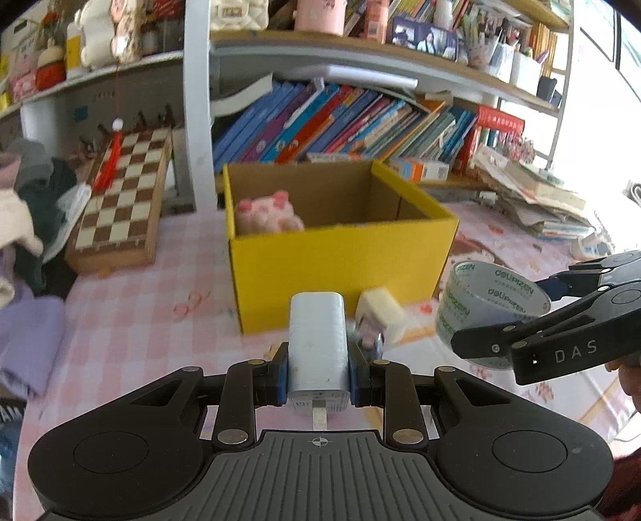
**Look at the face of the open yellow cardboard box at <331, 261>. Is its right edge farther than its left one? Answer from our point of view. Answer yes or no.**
yes

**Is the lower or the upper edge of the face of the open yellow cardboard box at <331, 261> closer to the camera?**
the upper edge

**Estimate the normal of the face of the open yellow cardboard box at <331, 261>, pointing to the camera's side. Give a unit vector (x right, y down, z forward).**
[0.30, 0.57, -0.76]

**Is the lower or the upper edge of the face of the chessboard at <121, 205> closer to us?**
the lower edge

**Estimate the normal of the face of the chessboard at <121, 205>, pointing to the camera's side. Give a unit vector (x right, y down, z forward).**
[0.17, -0.49, -0.85]

